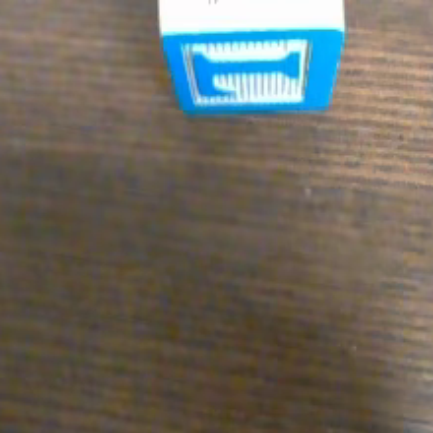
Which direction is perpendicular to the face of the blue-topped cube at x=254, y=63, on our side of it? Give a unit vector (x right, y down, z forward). (0.02, 0.96, -0.29)
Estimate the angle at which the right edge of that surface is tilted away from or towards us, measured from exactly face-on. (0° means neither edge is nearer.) 3° away
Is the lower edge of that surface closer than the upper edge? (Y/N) N
